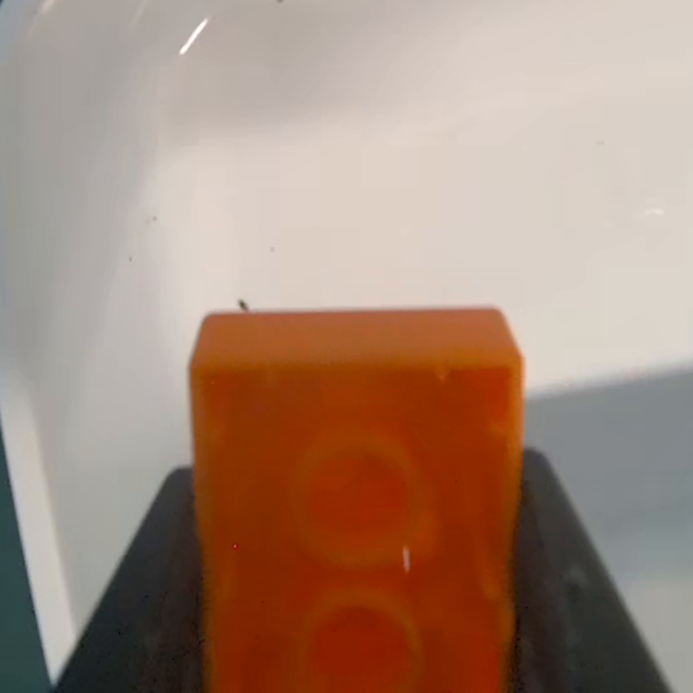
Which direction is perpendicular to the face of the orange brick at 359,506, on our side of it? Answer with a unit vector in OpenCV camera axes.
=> [-0.01, 0.45, -0.90]
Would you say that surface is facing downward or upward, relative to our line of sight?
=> Downward.
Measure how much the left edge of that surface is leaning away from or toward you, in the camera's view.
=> 0 deg.
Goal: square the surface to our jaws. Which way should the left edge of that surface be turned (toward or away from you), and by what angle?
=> Turn it 2 deg toward me.
